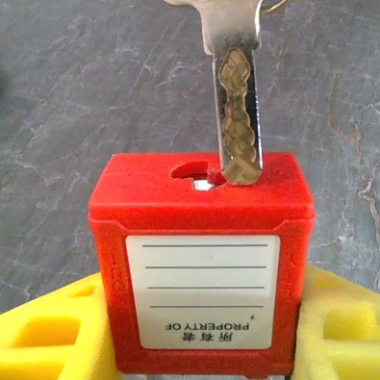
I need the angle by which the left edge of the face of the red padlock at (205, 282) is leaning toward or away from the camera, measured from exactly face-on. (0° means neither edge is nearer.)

2° away.

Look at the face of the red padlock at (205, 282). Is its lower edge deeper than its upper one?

Yes.

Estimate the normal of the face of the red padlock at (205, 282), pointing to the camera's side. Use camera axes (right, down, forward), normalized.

(-0.07, 0.45, -0.89)

